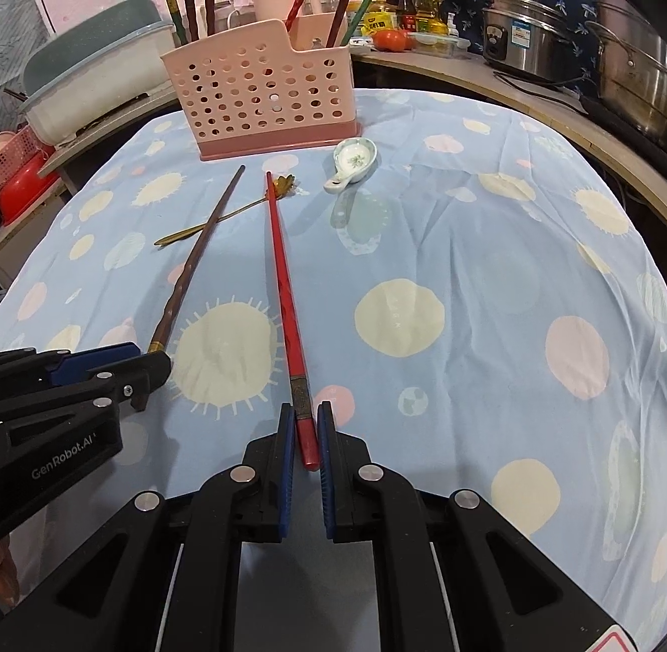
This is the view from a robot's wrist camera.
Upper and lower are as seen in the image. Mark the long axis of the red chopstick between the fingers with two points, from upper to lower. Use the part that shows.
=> x=268, y=172 and x=313, y=470
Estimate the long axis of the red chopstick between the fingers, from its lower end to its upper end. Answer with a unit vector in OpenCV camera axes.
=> x=-0.20, y=-0.79, z=0.58
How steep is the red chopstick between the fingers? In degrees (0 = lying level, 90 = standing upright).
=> 3°
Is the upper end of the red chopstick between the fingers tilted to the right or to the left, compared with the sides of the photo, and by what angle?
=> 9° left
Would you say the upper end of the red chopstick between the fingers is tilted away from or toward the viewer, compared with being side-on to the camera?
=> Away
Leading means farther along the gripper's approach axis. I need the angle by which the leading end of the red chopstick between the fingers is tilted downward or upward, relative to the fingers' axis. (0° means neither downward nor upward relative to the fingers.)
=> 40° up
